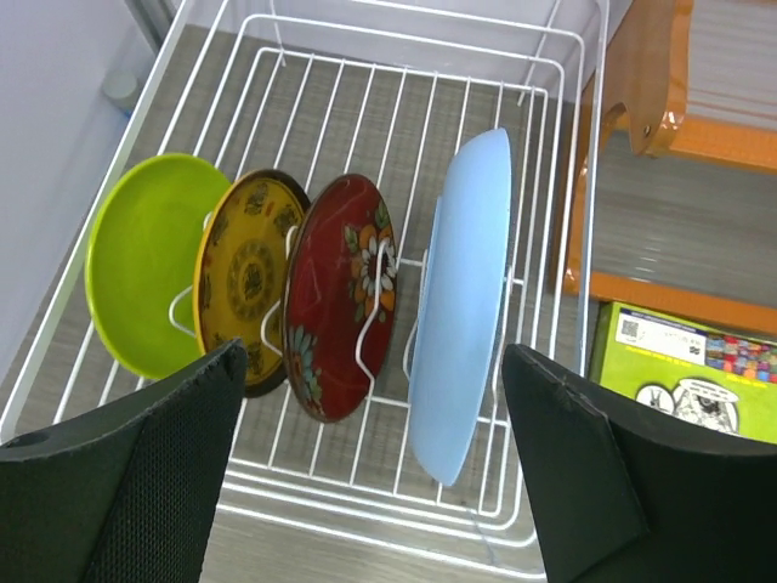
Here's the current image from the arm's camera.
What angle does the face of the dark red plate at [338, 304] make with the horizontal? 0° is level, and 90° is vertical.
70°
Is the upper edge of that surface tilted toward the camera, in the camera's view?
Yes
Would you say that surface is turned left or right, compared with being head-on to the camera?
Right
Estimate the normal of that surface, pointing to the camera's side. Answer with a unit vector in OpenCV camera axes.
x=0.91, y=0.12, z=-0.41
